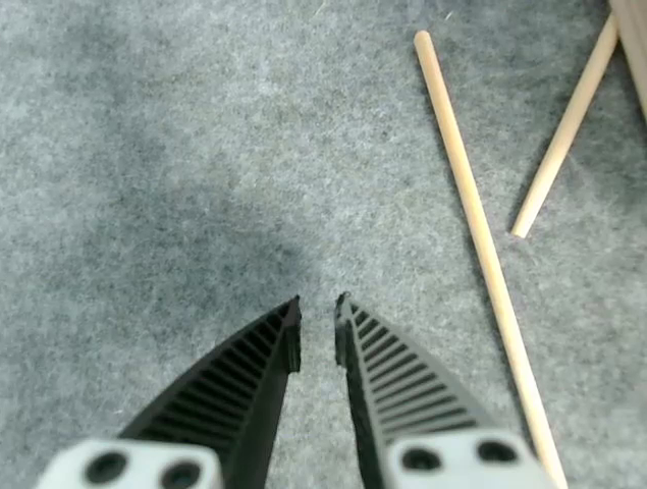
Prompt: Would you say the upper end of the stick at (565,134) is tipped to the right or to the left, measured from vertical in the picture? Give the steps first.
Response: Ends: upper (618,16); lower (517,236)
Result: Right.

